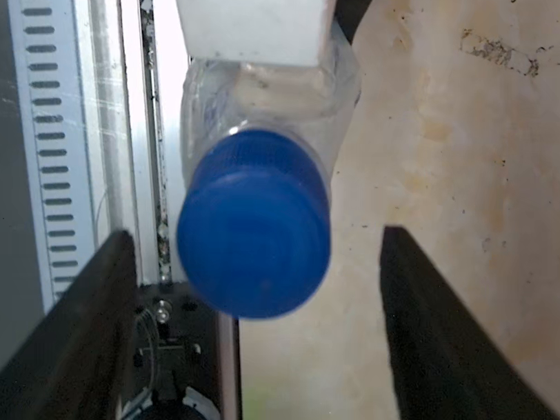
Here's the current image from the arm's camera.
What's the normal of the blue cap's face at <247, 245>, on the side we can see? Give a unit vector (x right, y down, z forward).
(-0.03, 0.56, -0.83)
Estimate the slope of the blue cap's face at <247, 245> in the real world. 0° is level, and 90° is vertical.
6°
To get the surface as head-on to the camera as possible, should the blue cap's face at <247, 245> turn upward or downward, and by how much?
turn it 38° upward
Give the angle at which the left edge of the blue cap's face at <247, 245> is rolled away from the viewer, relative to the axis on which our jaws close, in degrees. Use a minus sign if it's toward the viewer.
4
